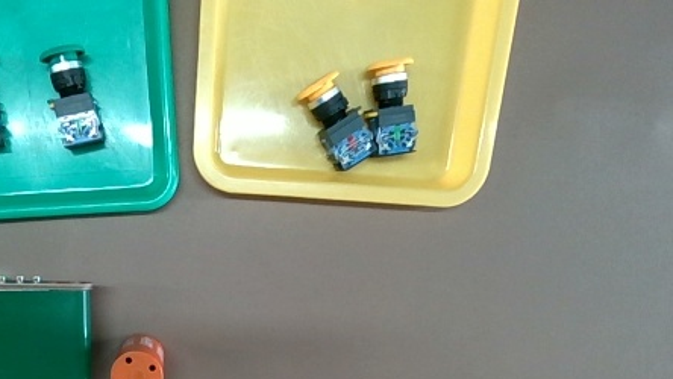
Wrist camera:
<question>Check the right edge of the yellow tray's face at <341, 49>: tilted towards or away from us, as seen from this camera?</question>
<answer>away from us</answer>
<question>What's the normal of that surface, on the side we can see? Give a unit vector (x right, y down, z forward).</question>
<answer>(0.26, -0.04, -0.96)</answer>
